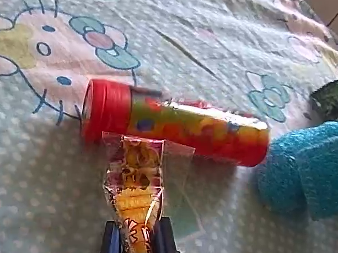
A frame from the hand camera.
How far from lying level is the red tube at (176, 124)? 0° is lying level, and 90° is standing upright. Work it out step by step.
Ends: left (83, 101); right (268, 149)
Axis, right to left (right, down, forward): (-0.90, -0.23, -0.36)
Up: (0.39, -0.53, -0.75)
Result: 2 degrees.
